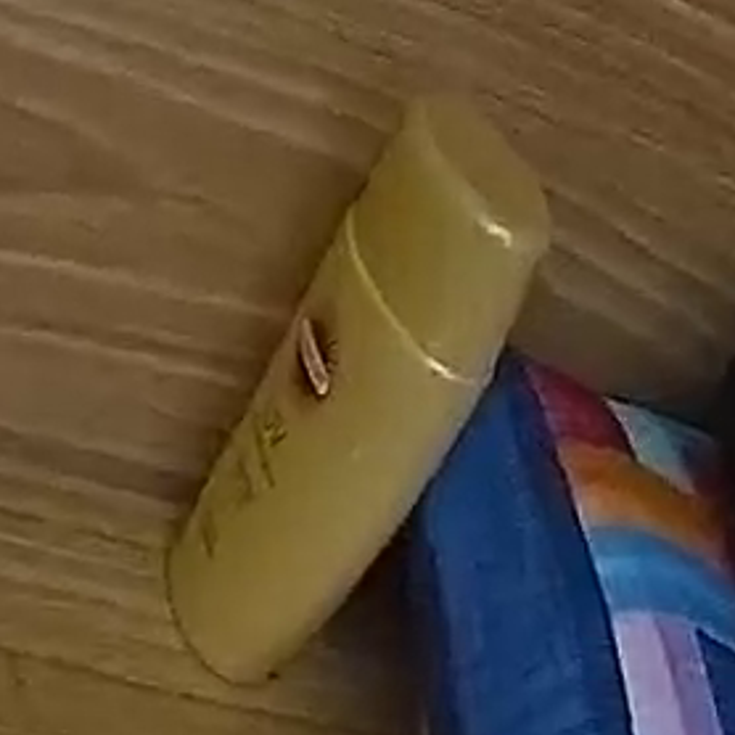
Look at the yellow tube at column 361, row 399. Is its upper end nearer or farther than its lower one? Nearer
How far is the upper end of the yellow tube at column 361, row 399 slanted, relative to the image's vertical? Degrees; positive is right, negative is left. 28
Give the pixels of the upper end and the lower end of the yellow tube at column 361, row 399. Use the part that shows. column 497, row 120 and column 201, row 667
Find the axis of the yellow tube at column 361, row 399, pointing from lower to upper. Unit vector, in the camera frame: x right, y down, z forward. x=0.45, y=-0.76, z=-0.47
